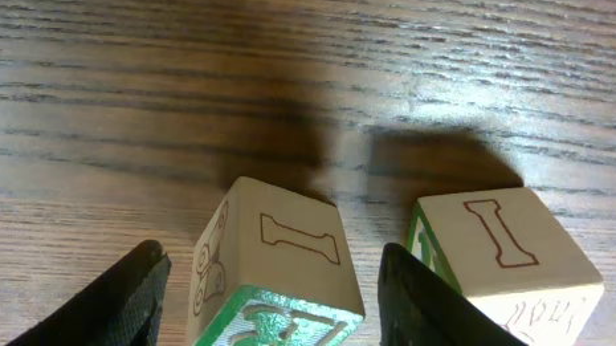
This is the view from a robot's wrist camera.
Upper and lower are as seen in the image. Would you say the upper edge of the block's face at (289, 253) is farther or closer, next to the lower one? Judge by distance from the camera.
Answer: Farther.
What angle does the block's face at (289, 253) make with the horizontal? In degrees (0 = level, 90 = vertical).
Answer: 88 degrees.
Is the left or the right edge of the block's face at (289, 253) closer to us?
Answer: The left edge.
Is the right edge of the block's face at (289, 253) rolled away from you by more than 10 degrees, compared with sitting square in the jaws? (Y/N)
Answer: Y
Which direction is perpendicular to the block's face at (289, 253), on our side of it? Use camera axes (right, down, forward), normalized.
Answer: [0.45, -0.73, -0.51]
